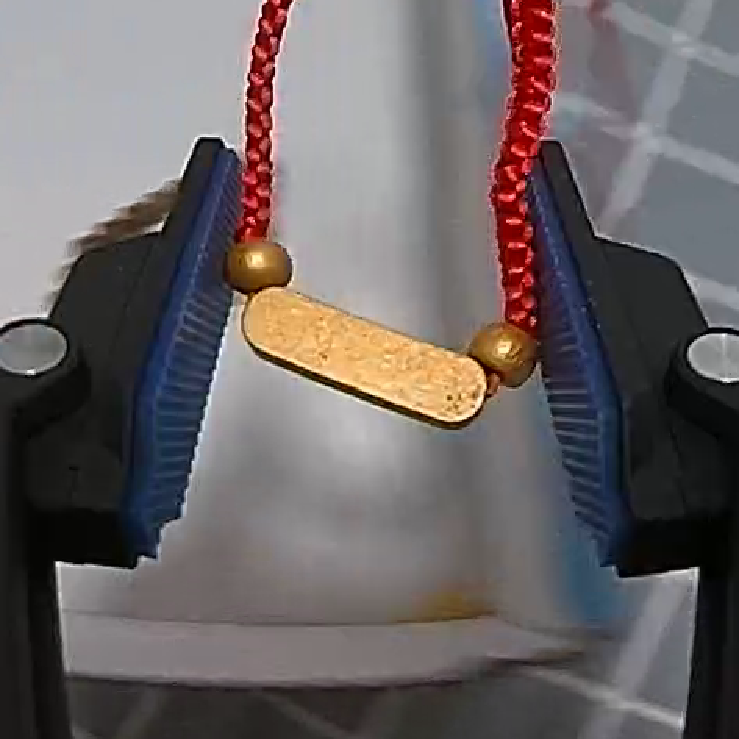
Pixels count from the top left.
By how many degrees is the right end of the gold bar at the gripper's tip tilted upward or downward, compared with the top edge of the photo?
22° downward

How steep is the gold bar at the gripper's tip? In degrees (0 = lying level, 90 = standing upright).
3°

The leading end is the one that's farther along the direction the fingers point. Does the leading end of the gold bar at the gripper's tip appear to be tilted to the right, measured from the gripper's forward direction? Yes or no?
No

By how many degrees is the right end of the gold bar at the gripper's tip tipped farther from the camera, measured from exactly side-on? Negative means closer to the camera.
-4

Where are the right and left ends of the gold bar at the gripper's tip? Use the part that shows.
(489, 409) and (240, 309)

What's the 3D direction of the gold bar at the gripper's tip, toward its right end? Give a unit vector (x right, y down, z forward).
[0.92, 0.38, -0.06]

